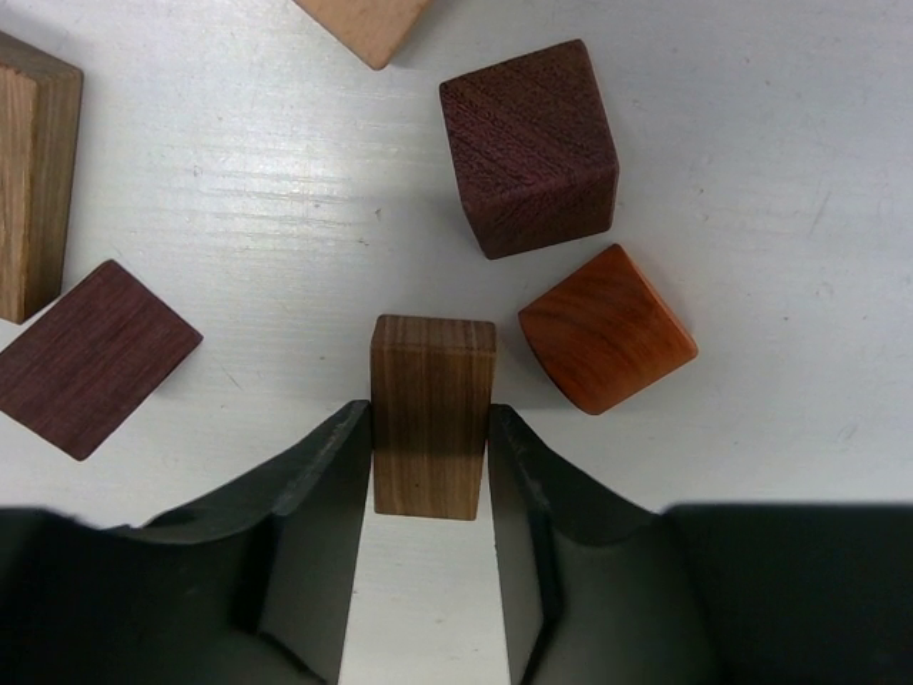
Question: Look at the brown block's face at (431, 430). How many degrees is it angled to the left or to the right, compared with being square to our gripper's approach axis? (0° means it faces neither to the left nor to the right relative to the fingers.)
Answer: Left by 4 degrees

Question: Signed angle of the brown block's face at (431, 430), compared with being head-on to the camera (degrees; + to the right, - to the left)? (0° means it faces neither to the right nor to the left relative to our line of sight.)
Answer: -7

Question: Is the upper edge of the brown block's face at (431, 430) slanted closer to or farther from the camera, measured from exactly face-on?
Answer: Closer

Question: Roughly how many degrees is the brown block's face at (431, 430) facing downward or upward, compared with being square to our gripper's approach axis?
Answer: Up by 19 degrees

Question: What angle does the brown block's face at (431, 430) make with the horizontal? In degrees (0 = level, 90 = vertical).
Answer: 3 degrees

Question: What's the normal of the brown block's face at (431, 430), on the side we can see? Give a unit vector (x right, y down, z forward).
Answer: x=-0.06, y=0.51, z=-0.86

